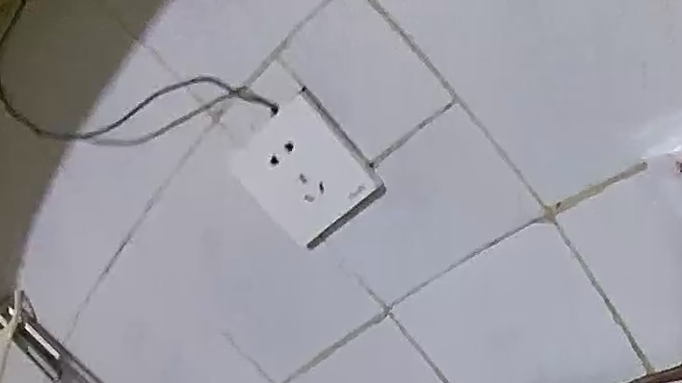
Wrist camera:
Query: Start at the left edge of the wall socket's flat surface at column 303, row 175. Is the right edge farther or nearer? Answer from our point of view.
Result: nearer
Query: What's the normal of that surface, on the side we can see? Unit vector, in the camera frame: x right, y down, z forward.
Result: x=-0.50, y=0.36, z=-0.79
